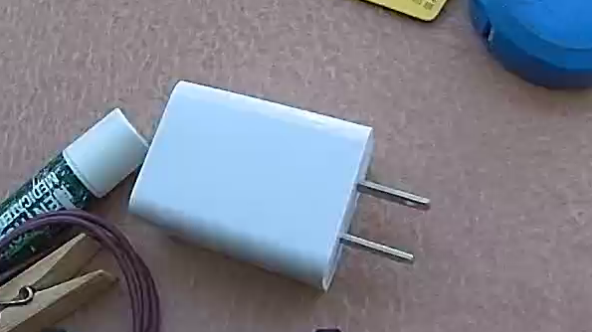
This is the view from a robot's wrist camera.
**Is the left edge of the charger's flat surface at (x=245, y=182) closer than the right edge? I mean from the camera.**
No.

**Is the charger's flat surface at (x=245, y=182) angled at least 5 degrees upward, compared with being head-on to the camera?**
Yes.

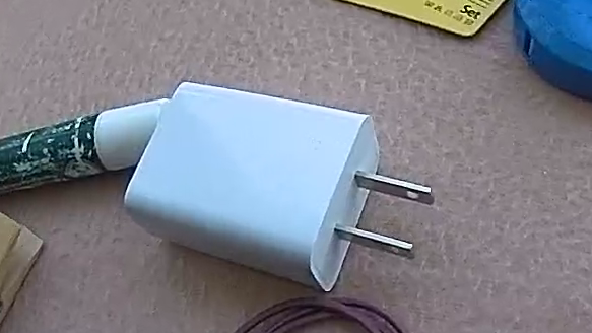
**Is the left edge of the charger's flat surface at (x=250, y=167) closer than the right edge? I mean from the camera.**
No.

